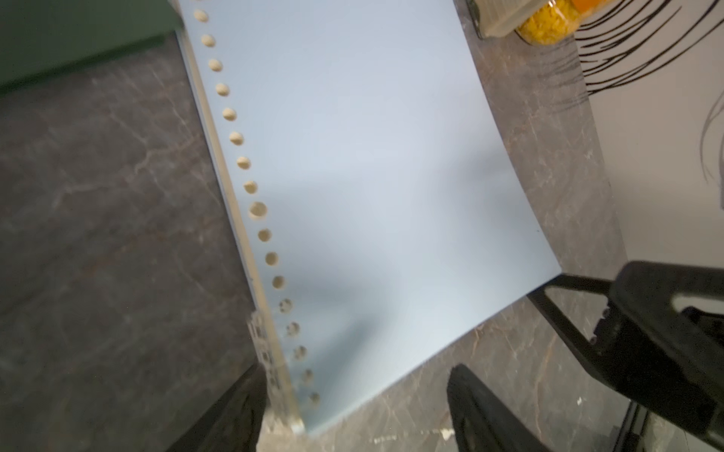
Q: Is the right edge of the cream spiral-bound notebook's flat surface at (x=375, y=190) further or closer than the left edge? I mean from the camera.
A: Further.
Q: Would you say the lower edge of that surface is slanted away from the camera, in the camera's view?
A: No.
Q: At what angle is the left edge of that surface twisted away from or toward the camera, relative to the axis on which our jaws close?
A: 29 deg toward.
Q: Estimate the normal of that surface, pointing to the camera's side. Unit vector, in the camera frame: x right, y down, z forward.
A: (0.49, -0.16, -0.86)
